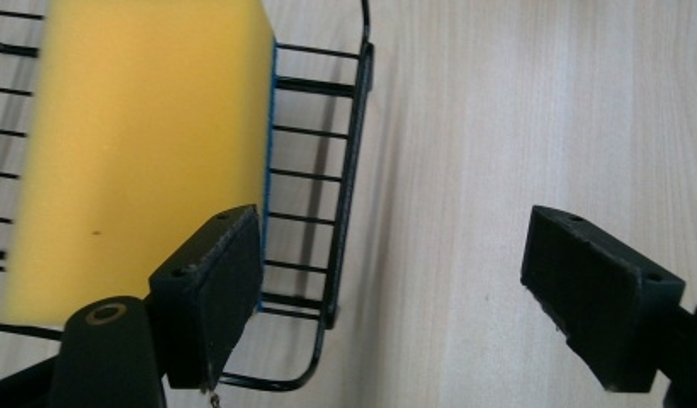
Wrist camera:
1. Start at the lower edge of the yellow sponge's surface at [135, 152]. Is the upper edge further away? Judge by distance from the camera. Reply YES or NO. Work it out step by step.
Normal (right, down, forward): (-0.03, -0.14, -0.99)
Result: YES
